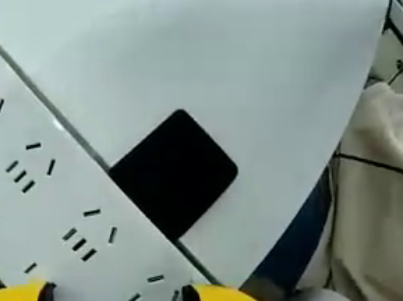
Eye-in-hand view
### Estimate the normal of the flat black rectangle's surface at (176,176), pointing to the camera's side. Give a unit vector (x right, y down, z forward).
x=0.35, y=-0.24, z=-0.91

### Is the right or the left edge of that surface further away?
Right.

